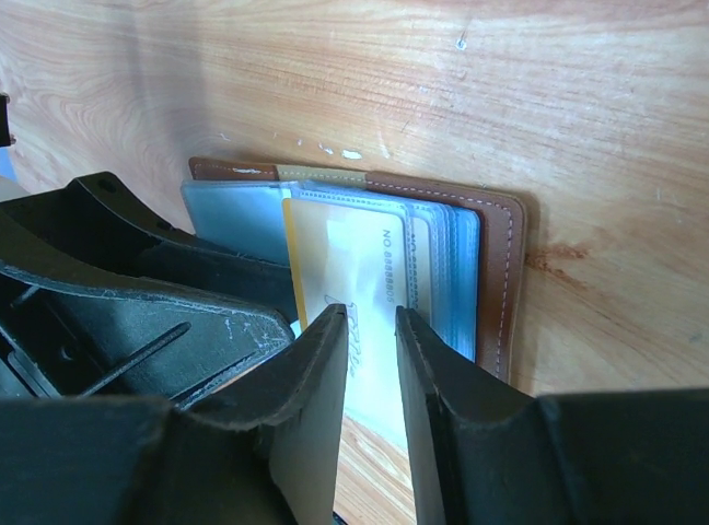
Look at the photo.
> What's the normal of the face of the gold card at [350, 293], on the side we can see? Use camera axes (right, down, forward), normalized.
x=-0.60, y=0.32, z=-0.73
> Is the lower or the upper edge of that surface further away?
The lower edge.
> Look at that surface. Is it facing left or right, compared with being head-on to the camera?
Left.
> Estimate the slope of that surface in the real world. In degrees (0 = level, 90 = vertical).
8 degrees.
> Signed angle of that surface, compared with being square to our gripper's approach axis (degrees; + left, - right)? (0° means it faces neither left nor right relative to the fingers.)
37
